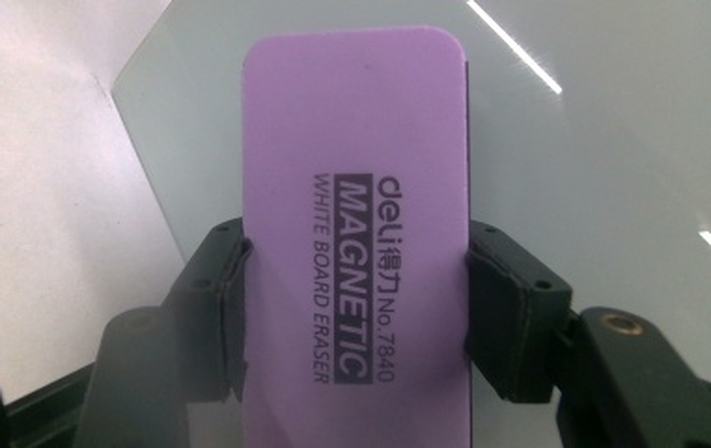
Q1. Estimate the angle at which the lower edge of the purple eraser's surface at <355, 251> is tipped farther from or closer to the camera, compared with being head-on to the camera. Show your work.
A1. Normal (right, down, forward): (-0.03, 0.01, -1.00)
Result: 4° farther from the camera

